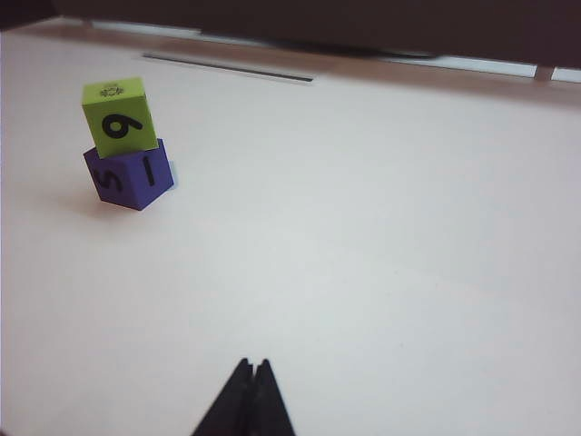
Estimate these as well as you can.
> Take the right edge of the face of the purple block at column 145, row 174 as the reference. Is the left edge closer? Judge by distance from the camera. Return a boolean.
True
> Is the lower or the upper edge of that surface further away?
The lower edge
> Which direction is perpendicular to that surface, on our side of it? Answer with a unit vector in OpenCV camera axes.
x=0.89, y=0.23, z=-0.40
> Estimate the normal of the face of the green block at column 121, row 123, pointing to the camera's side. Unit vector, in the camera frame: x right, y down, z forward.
x=0.37, y=0.57, z=-0.73
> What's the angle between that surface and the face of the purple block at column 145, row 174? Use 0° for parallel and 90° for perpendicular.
41°
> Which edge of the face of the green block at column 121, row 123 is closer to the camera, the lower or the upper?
The upper edge
